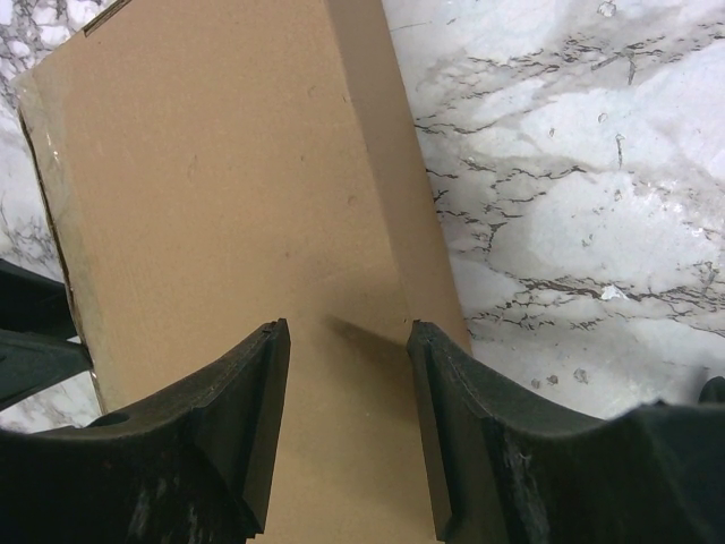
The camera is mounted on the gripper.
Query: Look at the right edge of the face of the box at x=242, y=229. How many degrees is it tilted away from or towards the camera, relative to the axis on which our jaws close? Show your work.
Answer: Normal (right, down, forward): x=-0.42, y=0.13, z=-0.90
Line between the fingertips: x=1.00, y=-0.02, z=-0.02
Result: 24 degrees towards the camera
